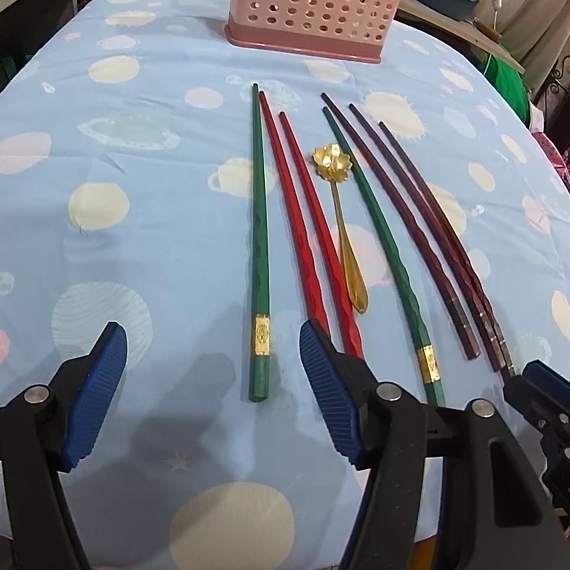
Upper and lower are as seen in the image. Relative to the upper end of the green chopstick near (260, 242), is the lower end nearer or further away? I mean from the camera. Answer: Nearer.
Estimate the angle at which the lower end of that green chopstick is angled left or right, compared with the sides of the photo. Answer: 1° right.
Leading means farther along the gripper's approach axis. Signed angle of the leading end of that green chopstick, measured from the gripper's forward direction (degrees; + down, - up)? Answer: -40
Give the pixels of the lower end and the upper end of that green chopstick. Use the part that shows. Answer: (258, 401) and (254, 83)
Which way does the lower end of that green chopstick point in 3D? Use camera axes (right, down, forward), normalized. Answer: [0.04, 0.89, -0.45]
